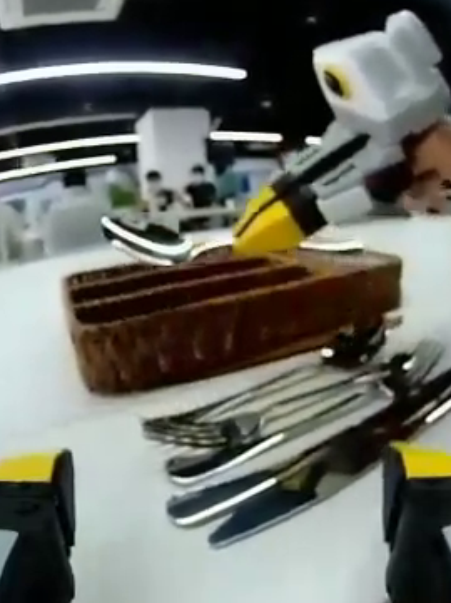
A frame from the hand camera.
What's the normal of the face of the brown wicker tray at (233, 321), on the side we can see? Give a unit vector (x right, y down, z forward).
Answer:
[0.45, 0.11, -0.88]
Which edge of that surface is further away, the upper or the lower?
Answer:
The lower edge
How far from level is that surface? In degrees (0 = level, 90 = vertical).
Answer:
83 degrees
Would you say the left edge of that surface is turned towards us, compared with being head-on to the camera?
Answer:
Yes
